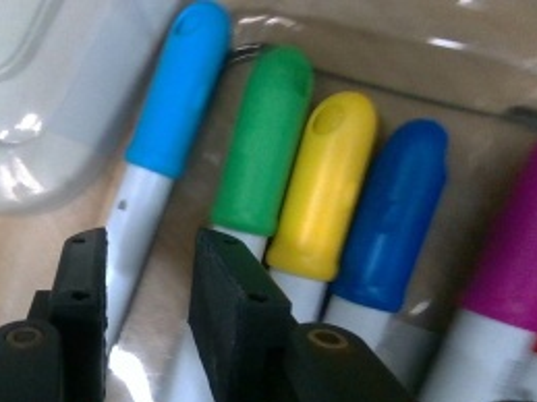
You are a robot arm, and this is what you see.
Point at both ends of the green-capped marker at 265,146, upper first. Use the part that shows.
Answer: 291,48 and 241,234
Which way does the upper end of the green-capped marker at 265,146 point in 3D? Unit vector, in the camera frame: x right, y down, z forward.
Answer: (0.24, -0.97, 0.05)
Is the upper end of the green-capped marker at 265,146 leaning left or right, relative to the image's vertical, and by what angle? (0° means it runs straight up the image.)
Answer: Right by 15 degrees.
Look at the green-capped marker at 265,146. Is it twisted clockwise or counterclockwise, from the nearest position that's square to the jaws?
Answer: Clockwise.
